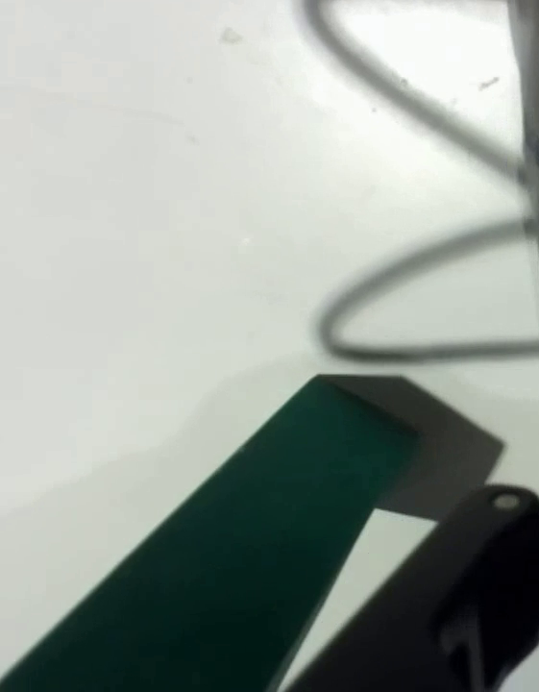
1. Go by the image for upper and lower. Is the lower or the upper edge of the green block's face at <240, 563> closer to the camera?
lower
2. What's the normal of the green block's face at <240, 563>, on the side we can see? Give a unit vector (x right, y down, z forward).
(0.36, -0.78, -0.52)
